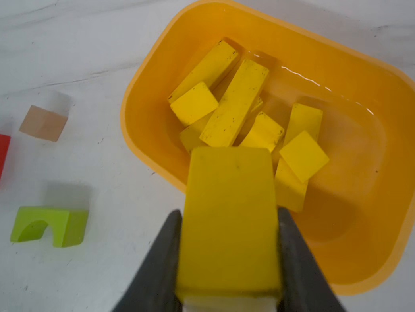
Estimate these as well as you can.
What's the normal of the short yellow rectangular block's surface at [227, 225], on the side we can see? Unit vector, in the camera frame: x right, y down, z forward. (-0.04, -0.43, -0.90)
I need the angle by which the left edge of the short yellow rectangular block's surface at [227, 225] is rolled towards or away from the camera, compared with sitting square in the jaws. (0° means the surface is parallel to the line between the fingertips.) 1° towards.
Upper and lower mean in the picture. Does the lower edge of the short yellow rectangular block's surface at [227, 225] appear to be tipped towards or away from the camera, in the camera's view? Towards.
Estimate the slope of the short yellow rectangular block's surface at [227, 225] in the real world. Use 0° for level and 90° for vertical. 22°.
